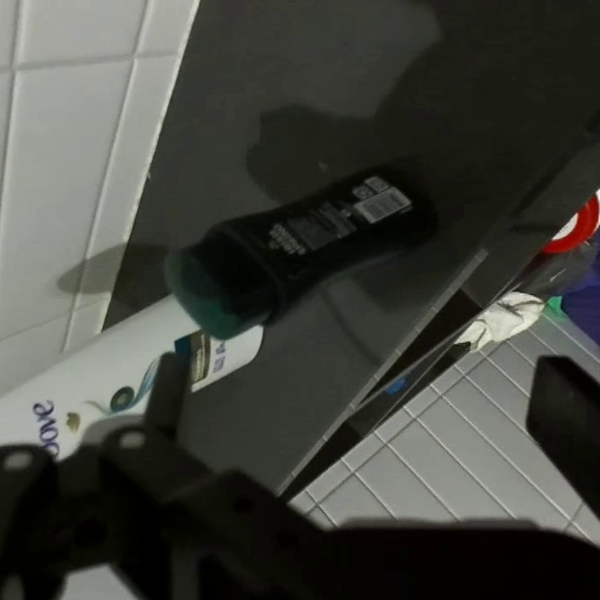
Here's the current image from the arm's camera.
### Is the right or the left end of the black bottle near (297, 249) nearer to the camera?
left

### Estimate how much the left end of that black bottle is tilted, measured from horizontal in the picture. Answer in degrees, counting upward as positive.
-26

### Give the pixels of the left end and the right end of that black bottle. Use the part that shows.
(178, 308) and (422, 186)

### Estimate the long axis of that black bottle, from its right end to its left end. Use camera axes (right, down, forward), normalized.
[-0.63, 0.36, -0.69]

